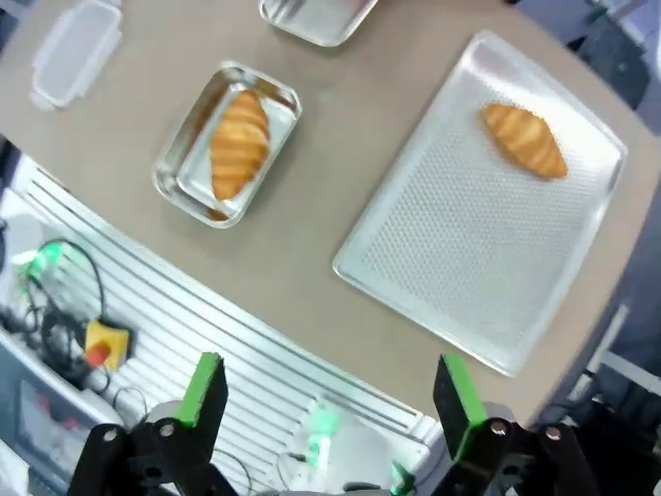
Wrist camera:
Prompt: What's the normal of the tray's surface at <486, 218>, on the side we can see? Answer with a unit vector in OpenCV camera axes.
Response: (-0.02, 0.08, -1.00)

